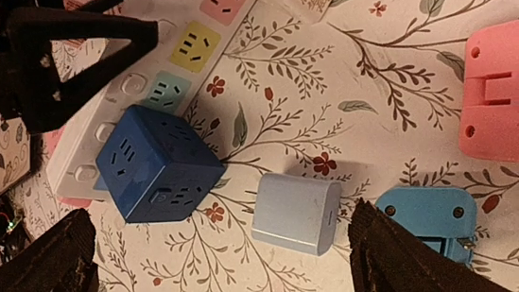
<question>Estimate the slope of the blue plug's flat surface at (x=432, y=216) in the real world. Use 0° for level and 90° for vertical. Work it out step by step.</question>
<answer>Normal (right, down, forward): x=-0.51, y=-0.11, z=-0.85
Up: x=-0.51, y=-0.08, z=-0.86
Result: 2°</answer>
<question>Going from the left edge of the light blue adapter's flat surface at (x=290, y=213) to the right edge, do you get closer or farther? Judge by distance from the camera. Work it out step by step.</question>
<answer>Normal (right, down, forward): x=-0.51, y=-0.12, z=-0.85
Result: closer</answer>
